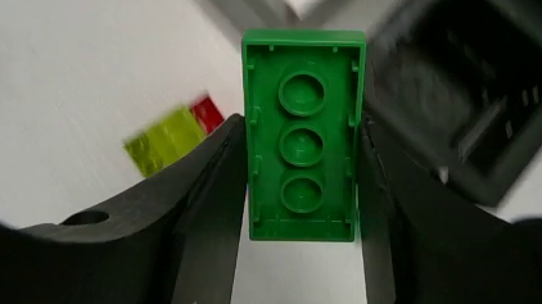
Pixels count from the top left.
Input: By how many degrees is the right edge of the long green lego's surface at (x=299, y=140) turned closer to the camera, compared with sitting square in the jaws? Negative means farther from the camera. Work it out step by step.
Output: Normal (right, down, forward): (-0.05, 0.41, -0.91)
Line between the fingertips: (0.99, 0.02, -0.11)
Result: -3
